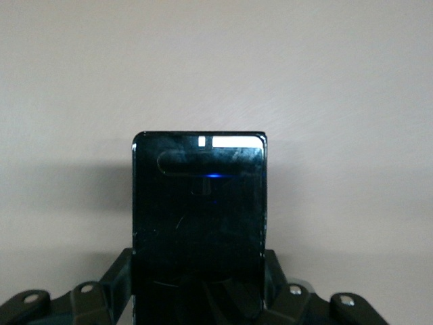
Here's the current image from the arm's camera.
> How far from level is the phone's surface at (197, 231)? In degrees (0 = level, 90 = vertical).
1 degree
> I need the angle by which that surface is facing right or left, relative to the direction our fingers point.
left by 1 degree
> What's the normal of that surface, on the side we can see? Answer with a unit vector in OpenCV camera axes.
[-0.01, 0.01, -1.00]
